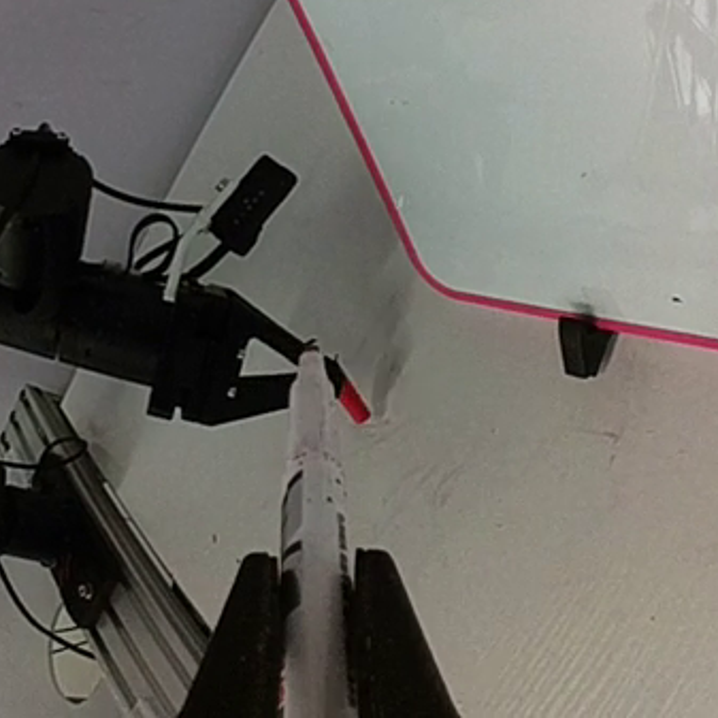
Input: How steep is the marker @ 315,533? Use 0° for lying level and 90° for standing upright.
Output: 23°
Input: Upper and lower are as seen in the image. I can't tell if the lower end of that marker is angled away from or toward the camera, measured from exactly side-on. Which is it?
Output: toward
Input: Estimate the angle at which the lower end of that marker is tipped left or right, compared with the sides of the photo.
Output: 1° left
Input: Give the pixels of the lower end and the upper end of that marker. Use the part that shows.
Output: 313,717 and 317,350
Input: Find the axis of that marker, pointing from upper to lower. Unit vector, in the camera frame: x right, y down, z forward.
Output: x=0.04, y=0.56, z=-0.82
